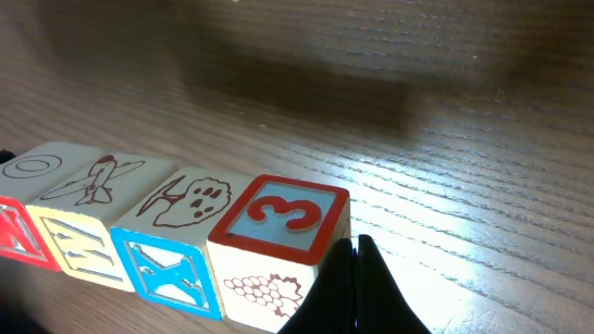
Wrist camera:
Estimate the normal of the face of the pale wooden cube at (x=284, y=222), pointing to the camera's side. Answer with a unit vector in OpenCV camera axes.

[-0.11, -0.80, -0.59]

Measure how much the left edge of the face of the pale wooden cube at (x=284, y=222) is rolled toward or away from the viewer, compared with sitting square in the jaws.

Away by 2 deg.

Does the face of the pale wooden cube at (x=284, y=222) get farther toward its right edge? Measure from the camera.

No.

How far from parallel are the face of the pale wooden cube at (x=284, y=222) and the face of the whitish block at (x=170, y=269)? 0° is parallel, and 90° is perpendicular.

86 deg.

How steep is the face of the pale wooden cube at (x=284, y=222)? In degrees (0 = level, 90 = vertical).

74 deg.

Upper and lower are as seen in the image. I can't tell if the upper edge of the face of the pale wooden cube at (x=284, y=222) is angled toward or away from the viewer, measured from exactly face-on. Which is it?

Away.

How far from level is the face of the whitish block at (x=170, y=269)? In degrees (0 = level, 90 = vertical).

14 deg.

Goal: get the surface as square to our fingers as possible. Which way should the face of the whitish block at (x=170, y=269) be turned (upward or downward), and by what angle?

Turn it up by 4 deg.

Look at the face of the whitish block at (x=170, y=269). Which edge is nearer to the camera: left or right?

Right.

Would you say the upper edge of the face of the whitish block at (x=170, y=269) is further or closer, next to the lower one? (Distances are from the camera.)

Closer.

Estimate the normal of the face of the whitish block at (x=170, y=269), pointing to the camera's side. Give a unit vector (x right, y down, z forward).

[-0.39, 0.53, -0.76]

